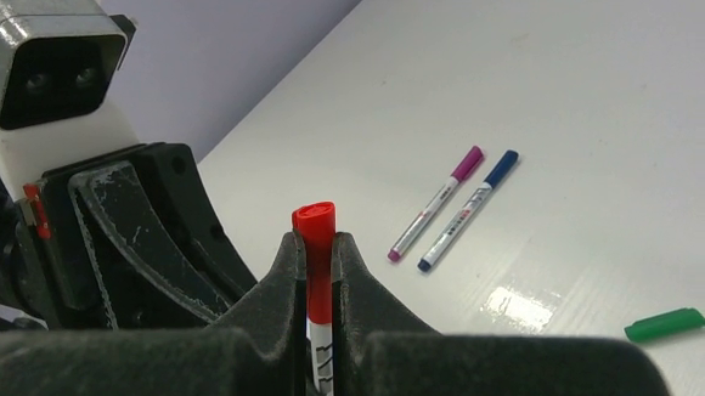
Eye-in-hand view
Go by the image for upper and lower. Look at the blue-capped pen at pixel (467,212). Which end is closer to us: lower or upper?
the lower end

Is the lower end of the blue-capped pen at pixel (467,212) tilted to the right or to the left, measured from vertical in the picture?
to the left

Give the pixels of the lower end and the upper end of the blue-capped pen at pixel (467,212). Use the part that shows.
(421,270) and (514,151)

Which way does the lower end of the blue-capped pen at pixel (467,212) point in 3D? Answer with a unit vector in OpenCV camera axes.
[-0.63, 0.73, -0.24]

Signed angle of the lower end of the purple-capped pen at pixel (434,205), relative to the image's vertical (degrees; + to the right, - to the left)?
-40

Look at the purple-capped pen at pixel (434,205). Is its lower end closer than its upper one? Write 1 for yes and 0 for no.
1

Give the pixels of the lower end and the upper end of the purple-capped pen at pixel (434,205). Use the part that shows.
(390,259) and (481,149)

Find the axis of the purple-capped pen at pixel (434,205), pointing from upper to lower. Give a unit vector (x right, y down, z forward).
[-0.64, 0.73, -0.24]

